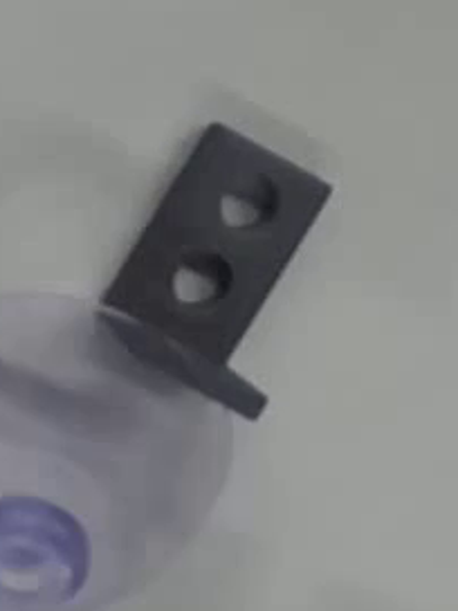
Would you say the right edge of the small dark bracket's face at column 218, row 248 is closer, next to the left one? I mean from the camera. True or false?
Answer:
False.
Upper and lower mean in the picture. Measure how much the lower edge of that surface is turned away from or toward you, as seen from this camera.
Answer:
4° away.
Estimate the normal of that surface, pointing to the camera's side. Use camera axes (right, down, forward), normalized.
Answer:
[0.30, 0.11, -0.95]
